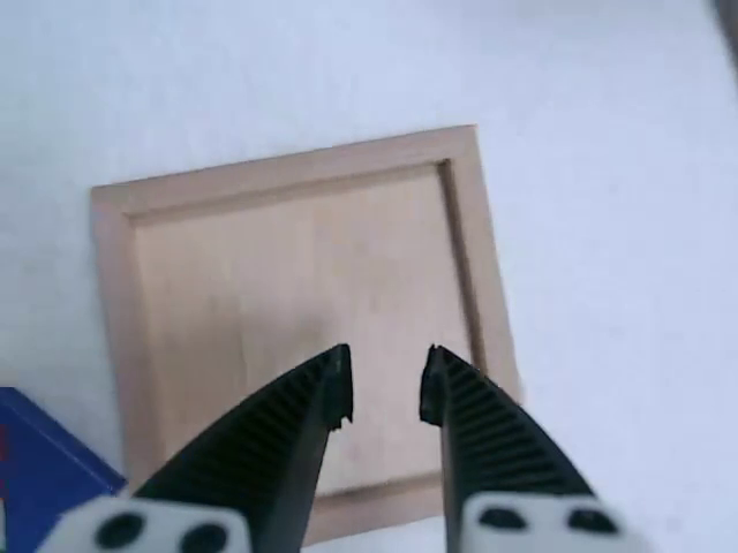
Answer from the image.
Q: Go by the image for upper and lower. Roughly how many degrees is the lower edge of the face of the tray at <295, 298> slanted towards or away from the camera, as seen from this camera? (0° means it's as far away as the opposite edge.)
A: Away by 4°.
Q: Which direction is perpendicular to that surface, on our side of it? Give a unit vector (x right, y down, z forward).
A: [0.09, 0.03, -1.00]
